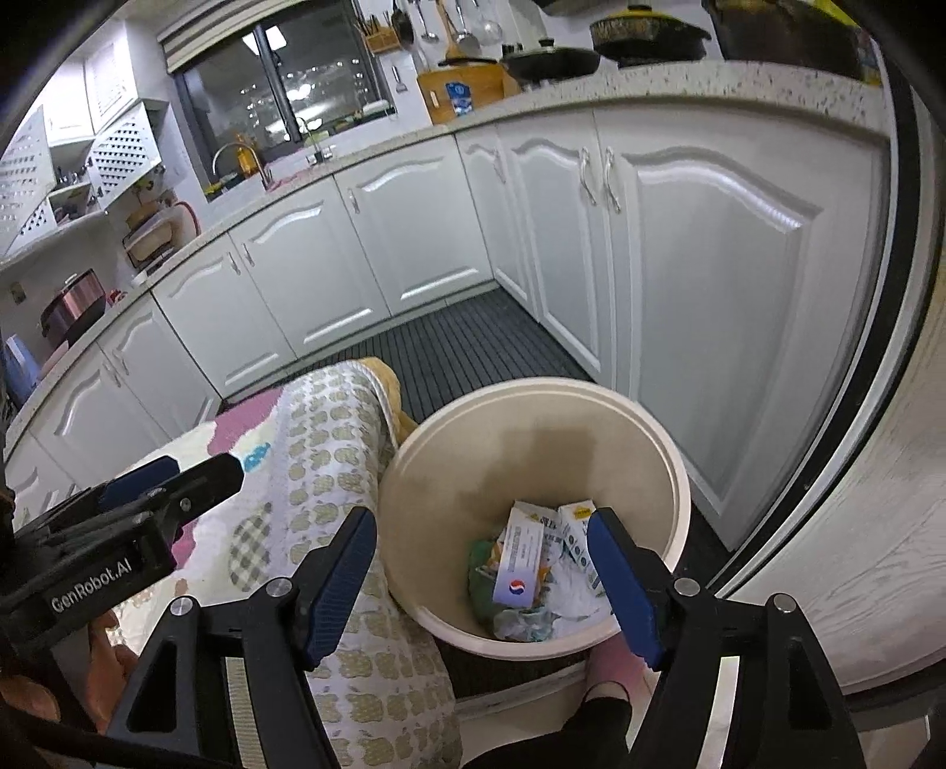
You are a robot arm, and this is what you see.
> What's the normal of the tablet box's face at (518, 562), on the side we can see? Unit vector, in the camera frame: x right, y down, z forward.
(-0.12, -0.67, -0.73)
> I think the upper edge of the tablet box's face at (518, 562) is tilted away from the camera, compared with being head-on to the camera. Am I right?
Yes.
